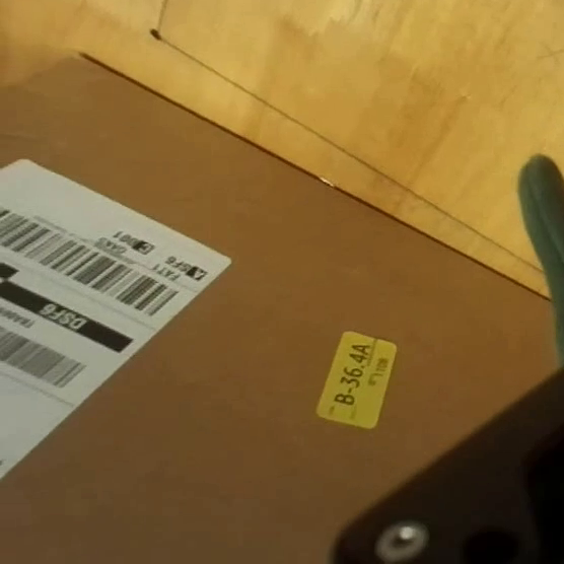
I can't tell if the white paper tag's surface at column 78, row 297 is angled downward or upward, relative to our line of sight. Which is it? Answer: upward
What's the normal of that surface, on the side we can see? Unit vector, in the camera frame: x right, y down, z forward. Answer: x=0.16, y=-0.65, z=-0.75
